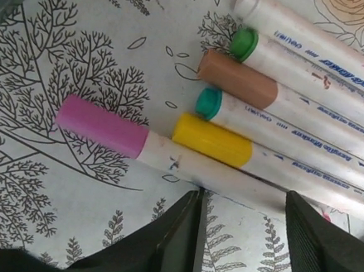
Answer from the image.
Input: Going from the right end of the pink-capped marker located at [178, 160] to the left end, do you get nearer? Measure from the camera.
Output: Yes.
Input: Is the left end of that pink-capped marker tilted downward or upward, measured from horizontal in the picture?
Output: Up.
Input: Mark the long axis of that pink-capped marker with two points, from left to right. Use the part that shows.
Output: [60, 107] and [284, 208]
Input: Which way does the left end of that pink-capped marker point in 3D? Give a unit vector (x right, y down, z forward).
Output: x=-0.88, y=-0.43, z=-0.22
